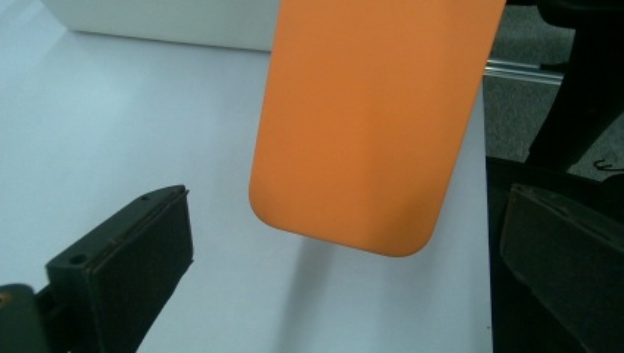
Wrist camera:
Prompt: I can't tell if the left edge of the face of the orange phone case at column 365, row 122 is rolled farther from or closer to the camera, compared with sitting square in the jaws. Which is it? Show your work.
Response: Normal (right, down, forward): (-0.14, 0.20, -0.97)
Line between the fingertips: (1.00, 0.00, 0.00)
Result: farther from the camera

